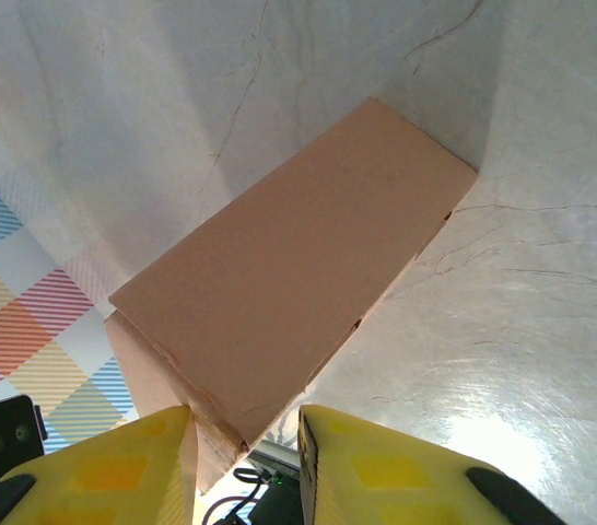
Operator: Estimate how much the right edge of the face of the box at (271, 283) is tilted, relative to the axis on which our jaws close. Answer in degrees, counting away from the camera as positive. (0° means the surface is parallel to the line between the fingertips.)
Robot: 9
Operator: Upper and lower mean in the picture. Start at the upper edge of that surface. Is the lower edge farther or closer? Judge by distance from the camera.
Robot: closer
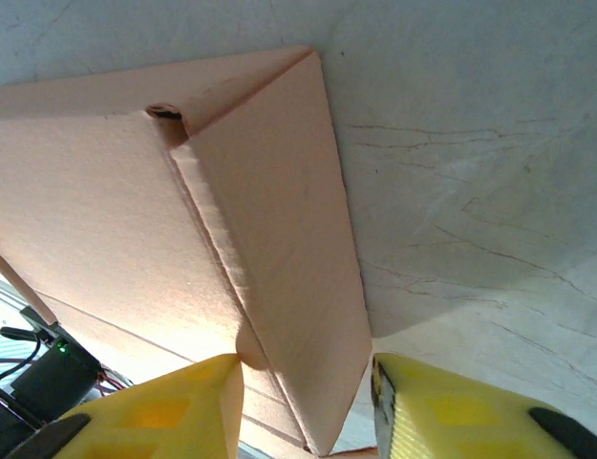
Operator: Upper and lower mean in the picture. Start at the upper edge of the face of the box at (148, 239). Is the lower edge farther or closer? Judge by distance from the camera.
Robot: farther
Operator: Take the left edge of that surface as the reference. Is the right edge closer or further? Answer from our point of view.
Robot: closer
